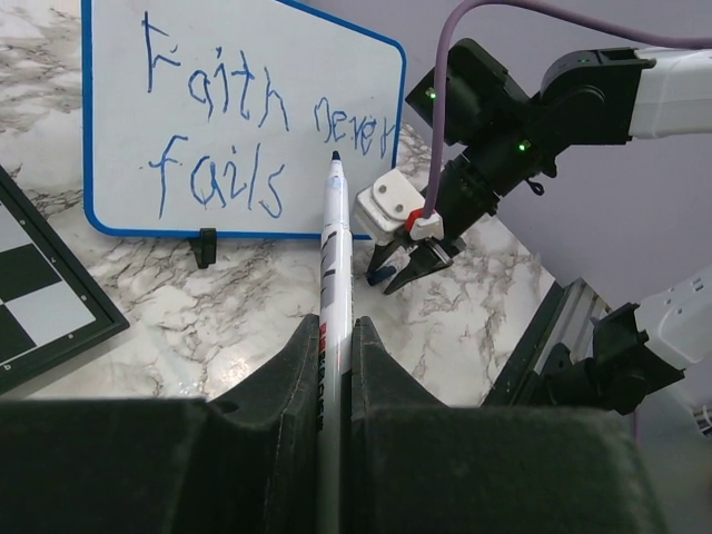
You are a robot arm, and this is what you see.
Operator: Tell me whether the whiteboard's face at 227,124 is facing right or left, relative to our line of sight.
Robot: Right
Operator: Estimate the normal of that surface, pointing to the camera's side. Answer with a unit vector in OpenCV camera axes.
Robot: (0.60, 0.18, -0.78)
